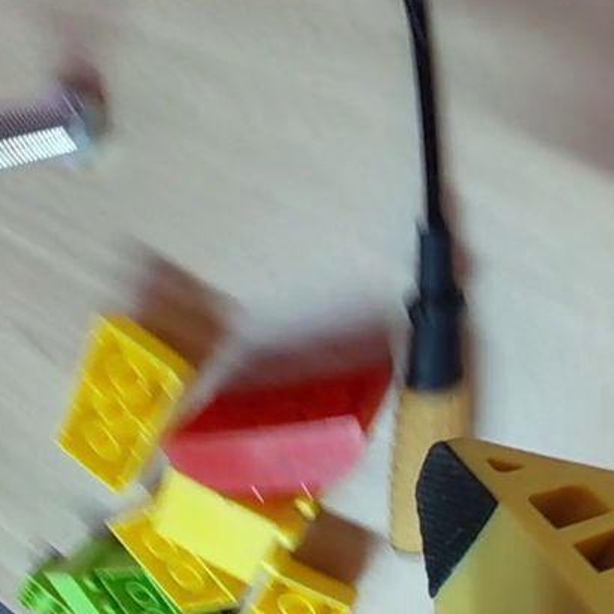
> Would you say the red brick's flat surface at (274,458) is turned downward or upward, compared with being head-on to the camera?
Down.
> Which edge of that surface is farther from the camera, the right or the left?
Left.
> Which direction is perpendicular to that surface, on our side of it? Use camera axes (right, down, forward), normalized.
x=-0.35, y=0.37, z=-0.86
